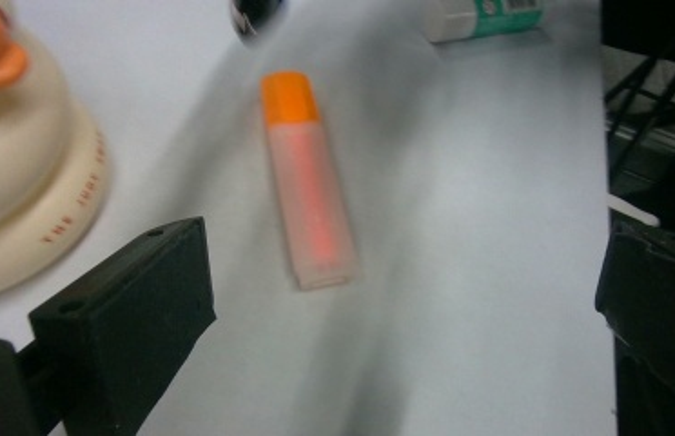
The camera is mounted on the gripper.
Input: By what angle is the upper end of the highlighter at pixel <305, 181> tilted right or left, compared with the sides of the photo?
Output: 13 deg left
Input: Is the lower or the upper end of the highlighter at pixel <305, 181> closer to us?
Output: lower
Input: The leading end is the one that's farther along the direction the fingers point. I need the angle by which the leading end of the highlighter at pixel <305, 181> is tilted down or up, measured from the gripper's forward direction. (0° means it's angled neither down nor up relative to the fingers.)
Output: 47 deg up
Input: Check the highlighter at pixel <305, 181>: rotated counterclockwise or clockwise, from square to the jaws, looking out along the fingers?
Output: counterclockwise
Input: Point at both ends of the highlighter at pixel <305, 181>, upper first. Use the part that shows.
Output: <279, 71> and <328, 285>
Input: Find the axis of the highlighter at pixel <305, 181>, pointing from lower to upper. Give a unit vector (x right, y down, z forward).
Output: [-0.23, -0.88, 0.43]
